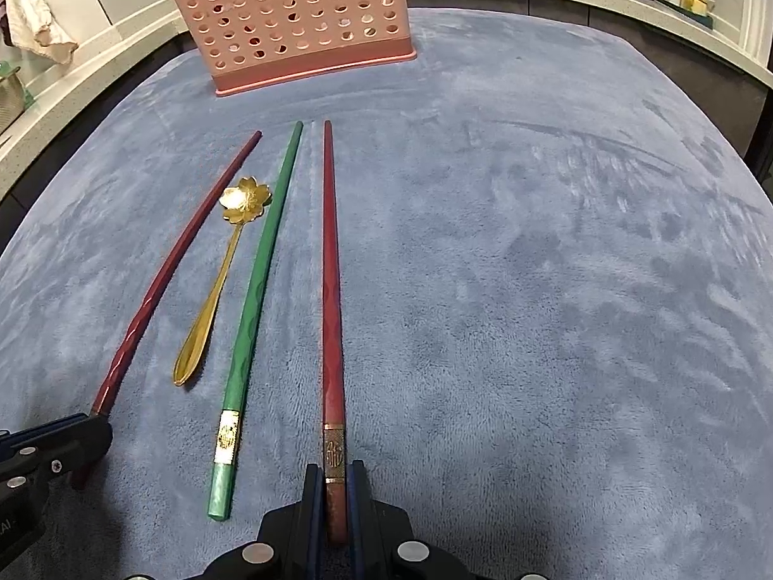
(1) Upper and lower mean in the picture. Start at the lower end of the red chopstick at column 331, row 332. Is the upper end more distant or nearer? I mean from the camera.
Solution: more distant
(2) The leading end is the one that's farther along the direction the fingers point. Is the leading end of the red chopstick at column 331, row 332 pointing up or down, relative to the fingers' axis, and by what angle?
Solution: up by 50 degrees
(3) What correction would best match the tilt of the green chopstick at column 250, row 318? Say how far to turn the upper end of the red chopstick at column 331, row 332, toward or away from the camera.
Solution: turn it toward the camera by 2 degrees
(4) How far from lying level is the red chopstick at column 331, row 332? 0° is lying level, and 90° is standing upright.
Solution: 1 degree
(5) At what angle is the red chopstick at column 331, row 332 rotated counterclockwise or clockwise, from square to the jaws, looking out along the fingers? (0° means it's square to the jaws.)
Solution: counterclockwise by 2 degrees
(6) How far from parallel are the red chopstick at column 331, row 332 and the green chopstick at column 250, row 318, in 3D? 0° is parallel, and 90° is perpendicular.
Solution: 5 degrees
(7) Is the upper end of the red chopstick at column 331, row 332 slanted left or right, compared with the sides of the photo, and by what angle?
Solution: left by 1 degree
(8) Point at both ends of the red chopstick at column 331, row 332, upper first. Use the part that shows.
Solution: column 328, row 121 and column 336, row 544
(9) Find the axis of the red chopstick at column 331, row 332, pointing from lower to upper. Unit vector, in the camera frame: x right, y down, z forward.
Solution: (-0.09, -0.78, 0.61)
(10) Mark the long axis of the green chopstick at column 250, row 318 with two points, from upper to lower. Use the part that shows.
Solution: column 300, row 121 and column 217, row 520
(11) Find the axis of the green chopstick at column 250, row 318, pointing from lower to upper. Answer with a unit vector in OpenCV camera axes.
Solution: (0.00, -0.80, 0.61)
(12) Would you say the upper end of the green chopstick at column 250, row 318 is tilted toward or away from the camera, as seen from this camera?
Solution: away
